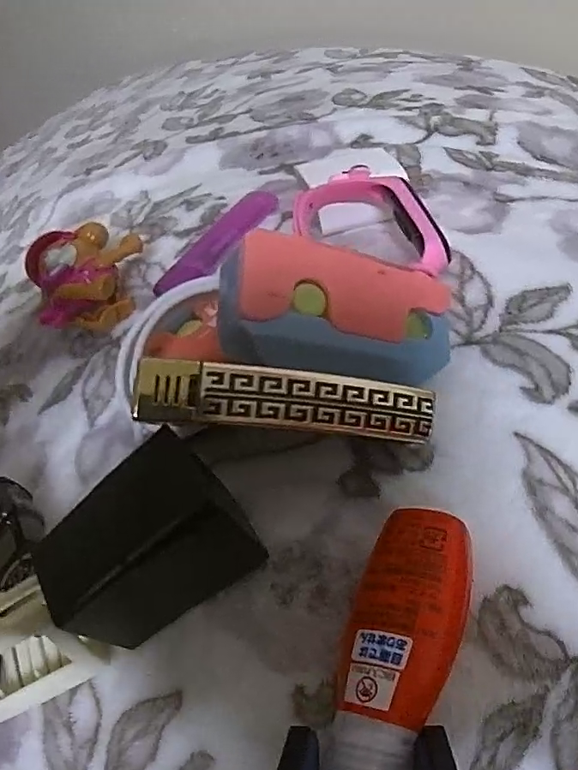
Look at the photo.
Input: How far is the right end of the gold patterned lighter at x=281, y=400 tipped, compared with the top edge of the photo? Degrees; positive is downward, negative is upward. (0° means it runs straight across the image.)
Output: 6
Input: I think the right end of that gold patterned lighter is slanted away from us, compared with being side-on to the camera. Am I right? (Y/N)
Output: Y
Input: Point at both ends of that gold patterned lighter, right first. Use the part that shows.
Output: x=433, y=421 and x=128, y=389
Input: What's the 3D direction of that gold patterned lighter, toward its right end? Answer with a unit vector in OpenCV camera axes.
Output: (0.96, 0.13, 0.24)
